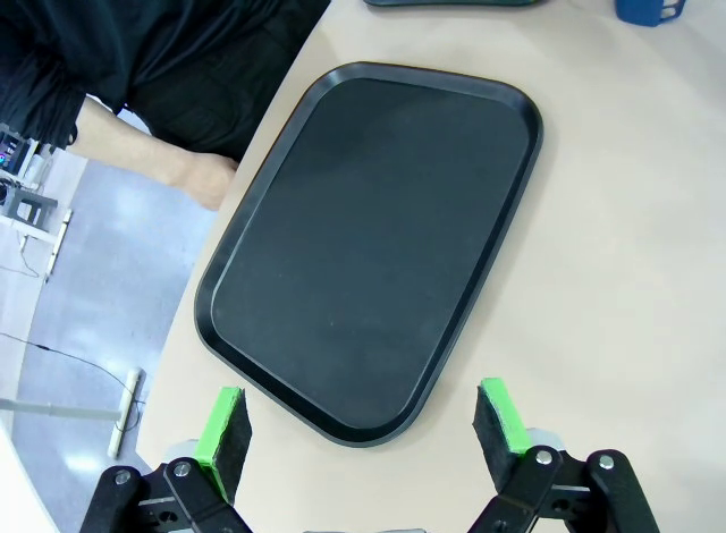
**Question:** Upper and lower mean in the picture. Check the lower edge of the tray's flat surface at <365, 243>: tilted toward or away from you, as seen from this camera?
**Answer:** Toward.

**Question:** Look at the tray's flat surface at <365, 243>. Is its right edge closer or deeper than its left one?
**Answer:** Closer.

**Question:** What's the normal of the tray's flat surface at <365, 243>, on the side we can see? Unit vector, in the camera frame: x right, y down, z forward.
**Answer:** (-0.39, -0.30, -0.87)

